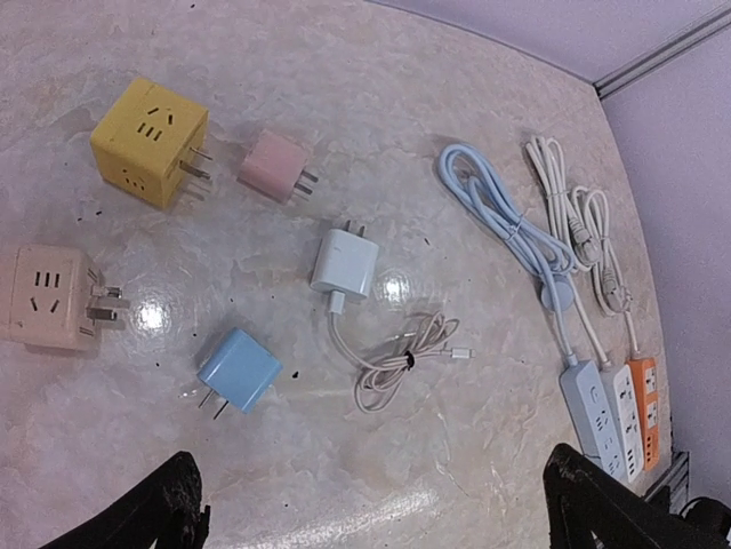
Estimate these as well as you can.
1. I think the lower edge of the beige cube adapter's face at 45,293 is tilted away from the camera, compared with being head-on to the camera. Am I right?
no
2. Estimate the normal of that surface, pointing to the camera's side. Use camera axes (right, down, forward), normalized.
x=0.44, y=-0.21, z=-0.87
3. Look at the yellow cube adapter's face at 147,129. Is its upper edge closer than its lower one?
no
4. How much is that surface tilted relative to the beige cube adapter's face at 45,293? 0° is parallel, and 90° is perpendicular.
1 degree
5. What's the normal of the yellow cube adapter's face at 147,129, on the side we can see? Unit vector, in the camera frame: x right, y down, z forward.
x=0.43, y=-0.21, z=-0.88
